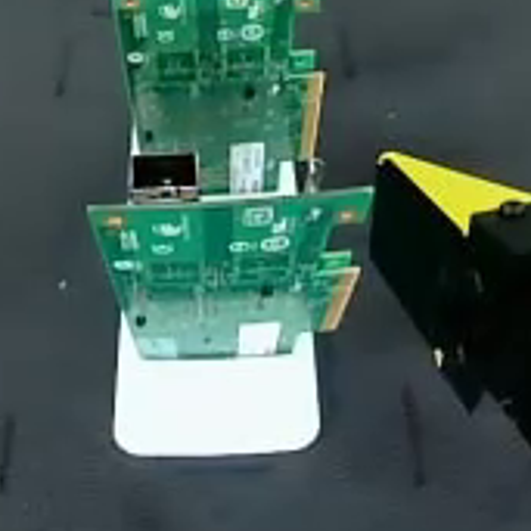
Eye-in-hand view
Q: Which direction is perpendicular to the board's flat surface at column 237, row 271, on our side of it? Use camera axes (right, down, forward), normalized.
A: [0.08, 0.90, -0.43]
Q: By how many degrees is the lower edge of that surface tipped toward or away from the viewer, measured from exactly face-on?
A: 65° away
